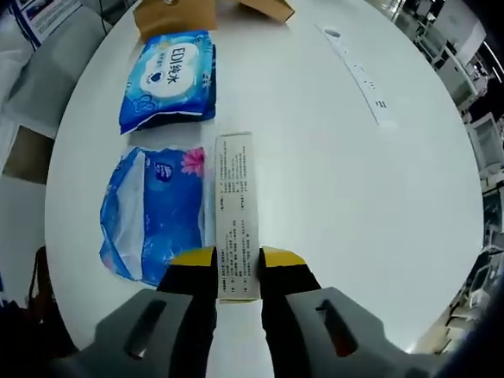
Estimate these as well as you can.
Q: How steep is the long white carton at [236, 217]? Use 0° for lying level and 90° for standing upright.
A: 4°
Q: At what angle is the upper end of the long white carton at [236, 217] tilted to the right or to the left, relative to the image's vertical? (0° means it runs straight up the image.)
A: left by 1°
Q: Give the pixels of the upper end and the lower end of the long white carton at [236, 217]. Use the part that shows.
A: [235, 132] and [238, 300]
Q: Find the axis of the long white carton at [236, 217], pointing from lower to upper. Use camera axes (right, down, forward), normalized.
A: x=-0.04, y=-0.96, z=0.26
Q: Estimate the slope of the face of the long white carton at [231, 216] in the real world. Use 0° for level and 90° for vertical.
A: 4°
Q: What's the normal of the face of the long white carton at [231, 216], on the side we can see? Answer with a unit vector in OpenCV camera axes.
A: x=0.02, y=-0.27, z=-0.96
